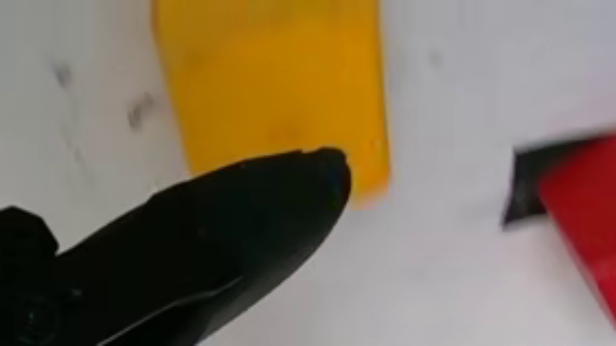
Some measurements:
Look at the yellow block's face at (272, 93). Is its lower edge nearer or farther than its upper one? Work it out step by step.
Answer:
Normal (right, down, forward): x=0.19, y=0.48, z=-0.85
Result: Farther
